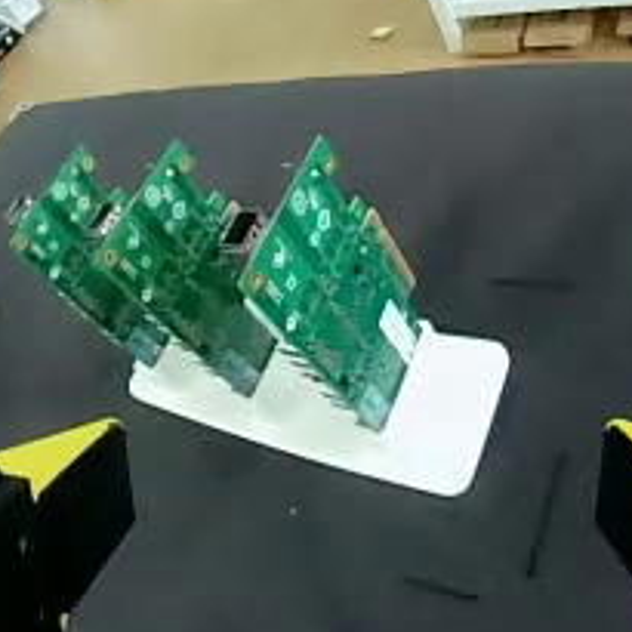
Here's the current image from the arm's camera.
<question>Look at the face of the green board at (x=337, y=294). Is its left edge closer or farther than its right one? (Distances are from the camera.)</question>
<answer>Closer.</answer>
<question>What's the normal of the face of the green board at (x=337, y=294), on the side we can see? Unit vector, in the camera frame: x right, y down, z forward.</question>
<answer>[0.81, 0.15, -0.57]</answer>
